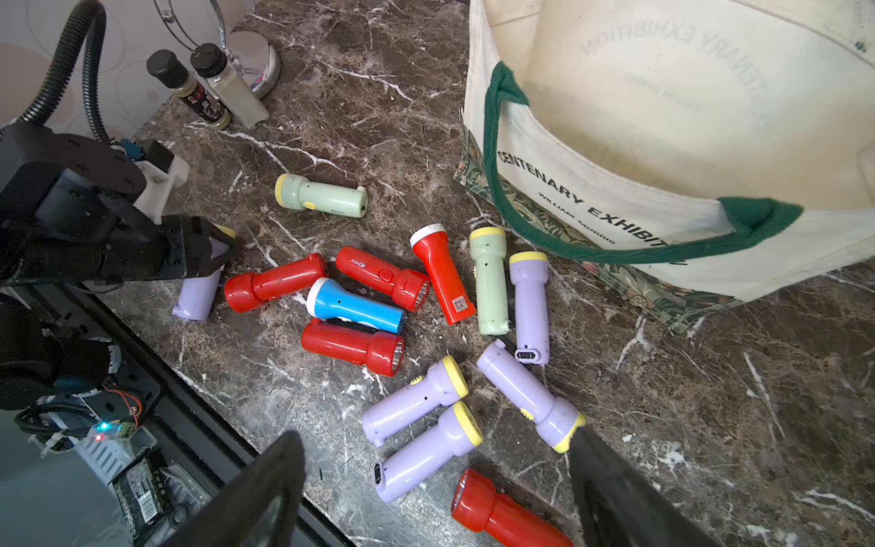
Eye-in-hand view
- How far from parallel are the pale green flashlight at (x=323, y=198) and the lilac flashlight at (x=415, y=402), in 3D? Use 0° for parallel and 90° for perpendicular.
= 41 degrees
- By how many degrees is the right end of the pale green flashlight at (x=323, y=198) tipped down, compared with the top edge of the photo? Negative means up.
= 11
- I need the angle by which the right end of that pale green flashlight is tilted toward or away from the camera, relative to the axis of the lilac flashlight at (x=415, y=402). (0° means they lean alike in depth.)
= 13 degrees toward the camera
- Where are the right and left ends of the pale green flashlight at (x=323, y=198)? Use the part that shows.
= (x=367, y=207) and (x=274, y=188)
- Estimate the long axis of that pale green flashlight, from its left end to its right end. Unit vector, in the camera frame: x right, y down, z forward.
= x=0.98, y=0.19, z=-0.04
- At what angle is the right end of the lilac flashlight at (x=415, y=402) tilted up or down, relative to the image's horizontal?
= 31 degrees up
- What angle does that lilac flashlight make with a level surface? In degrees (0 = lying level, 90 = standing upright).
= 4 degrees
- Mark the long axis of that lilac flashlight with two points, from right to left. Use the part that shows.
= (x=462, y=373) and (x=364, y=433)
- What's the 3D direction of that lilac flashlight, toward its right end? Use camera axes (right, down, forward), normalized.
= x=0.87, y=-0.50, z=-0.01
